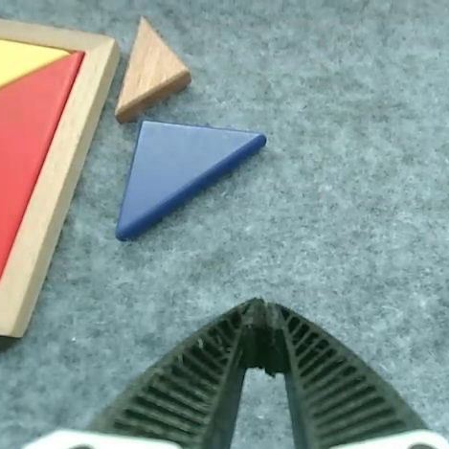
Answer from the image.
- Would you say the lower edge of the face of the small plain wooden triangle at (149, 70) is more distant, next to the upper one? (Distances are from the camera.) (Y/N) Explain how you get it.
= Normal (right, down, forward): (-0.11, -0.33, -0.94)
Result: N
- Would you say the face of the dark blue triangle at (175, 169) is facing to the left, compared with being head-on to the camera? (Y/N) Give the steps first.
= Normal (right, down, forward): (-0.10, -0.32, -0.94)
Result: Y
